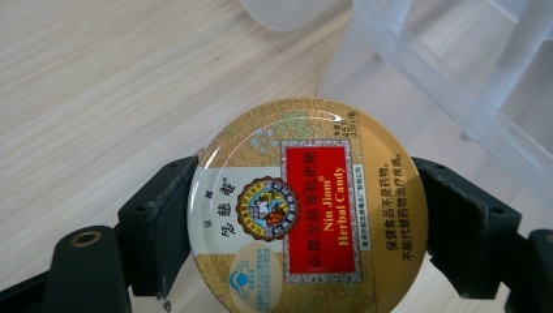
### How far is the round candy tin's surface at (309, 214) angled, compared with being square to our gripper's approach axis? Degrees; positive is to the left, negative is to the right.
0

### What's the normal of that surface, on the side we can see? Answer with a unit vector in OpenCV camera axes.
[0.00, -0.21, -0.98]

